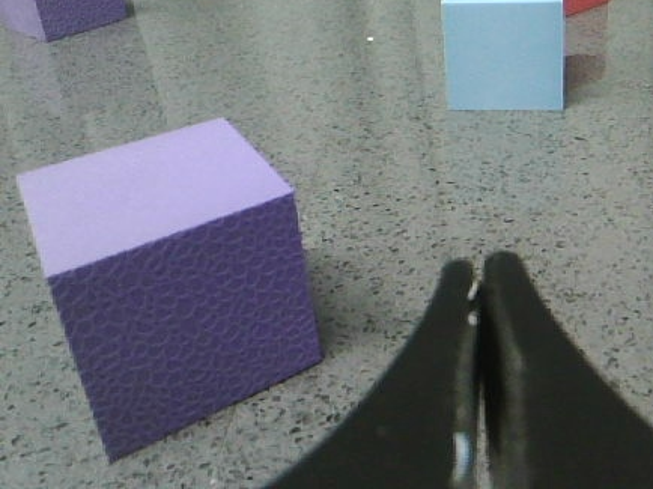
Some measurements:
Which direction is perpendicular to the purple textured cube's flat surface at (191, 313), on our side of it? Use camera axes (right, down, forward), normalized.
[0.42, 0.46, -0.78]

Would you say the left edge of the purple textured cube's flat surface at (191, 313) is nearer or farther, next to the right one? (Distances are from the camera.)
nearer

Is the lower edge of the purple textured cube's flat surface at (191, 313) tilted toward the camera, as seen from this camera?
nope

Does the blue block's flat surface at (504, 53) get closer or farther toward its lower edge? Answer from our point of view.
farther

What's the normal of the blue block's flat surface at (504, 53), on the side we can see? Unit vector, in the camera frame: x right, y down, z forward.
[-0.24, 0.57, -0.79]

